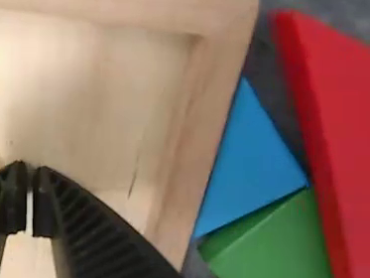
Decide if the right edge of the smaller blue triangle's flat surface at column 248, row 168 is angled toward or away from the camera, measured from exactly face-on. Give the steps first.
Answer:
Normal (right, down, forward): [0.21, 0.39, -0.90]
Result: Away from the camera
